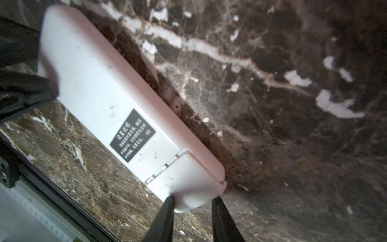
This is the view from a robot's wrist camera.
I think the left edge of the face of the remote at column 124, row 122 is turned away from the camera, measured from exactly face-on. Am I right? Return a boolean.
True
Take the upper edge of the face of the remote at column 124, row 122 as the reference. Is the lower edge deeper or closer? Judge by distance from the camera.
Deeper
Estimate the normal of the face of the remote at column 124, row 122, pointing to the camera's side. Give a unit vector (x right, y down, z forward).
x=-0.26, y=0.34, z=-0.90
